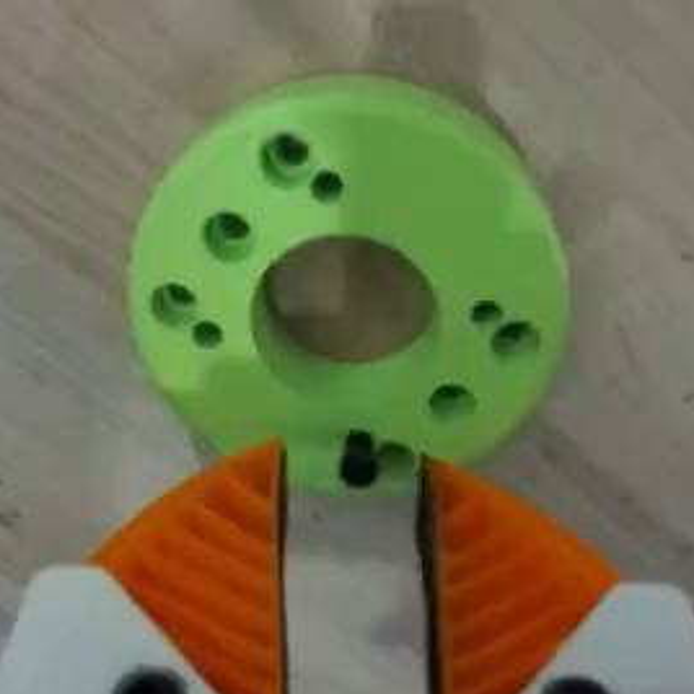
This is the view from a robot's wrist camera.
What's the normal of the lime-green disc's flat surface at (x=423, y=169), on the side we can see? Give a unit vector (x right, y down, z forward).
(-0.07, 0.46, -0.88)

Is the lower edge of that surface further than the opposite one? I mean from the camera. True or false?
True

